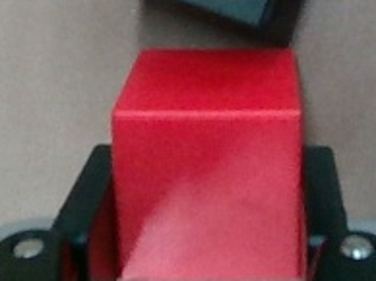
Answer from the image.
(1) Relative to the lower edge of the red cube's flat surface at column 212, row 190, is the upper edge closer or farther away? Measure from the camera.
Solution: closer
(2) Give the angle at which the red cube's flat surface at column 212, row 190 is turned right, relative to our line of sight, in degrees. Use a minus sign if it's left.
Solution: -4
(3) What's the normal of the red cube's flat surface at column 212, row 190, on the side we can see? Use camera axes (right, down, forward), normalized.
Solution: [-0.10, 0.37, -0.92]
